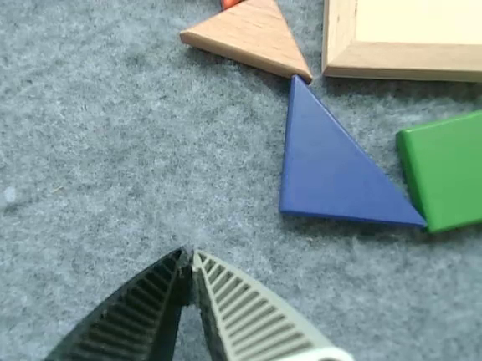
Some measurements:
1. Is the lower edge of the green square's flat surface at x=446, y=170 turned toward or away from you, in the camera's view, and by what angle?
9° toward
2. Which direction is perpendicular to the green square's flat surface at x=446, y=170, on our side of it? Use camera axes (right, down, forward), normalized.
x=-0.05, y=-0.12, z=-0.99
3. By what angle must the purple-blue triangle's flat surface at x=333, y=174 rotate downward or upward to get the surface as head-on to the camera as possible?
Turn it 9° down
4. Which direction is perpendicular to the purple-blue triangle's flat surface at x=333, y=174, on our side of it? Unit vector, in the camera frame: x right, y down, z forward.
x=0.01, y=-0.14, z=-0.99
